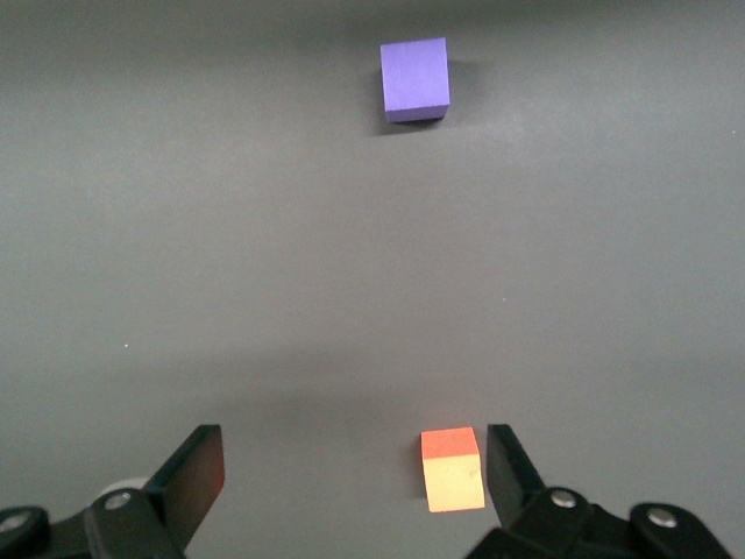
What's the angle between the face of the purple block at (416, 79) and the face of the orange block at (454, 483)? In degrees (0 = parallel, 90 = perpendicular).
4°
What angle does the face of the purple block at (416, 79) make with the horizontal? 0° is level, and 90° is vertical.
0°
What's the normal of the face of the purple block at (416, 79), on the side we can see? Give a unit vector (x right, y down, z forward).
(-0.08, 0.15, -0.99)
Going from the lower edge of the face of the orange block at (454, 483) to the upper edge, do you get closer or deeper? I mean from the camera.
closer
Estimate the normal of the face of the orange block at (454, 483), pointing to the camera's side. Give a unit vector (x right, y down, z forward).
(-0.12, 0.10, -0.99)
